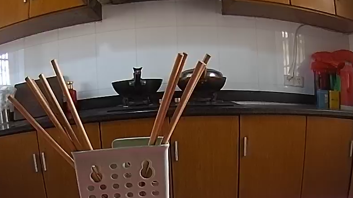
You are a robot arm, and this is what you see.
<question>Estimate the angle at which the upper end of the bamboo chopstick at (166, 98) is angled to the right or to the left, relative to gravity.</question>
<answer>right by 20°</answer>
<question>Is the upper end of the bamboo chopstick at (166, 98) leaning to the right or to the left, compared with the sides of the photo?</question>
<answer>right</answer>
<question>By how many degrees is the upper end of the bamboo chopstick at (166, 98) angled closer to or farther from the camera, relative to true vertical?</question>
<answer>closer by 22°</answer>
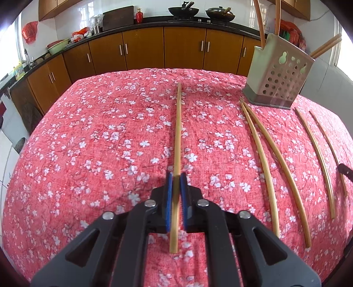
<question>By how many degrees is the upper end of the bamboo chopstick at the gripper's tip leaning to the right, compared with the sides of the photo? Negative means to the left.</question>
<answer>2</answer>
